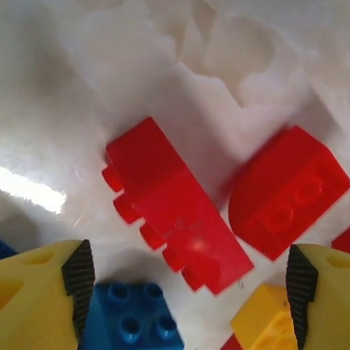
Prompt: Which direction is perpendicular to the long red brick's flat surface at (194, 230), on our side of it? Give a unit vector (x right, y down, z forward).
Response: x=0.35, y=0.57, z=-0.75

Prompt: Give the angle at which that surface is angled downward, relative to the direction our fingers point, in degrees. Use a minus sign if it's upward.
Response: 4

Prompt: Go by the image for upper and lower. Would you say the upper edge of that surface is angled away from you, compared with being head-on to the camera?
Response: nope

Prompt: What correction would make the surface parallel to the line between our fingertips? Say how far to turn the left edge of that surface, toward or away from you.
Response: turn it away from me by 22°

